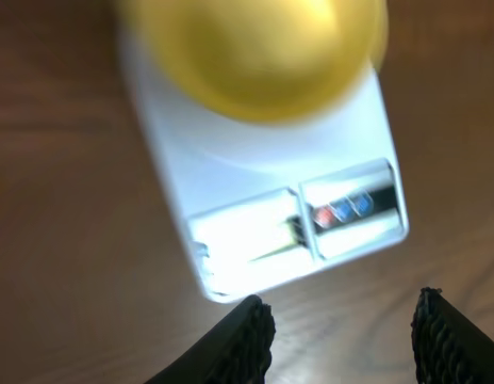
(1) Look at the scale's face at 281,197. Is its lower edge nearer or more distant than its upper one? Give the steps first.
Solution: Normal (right, down, forward): [0.07, 0.15, -0.99]
Result: more distant
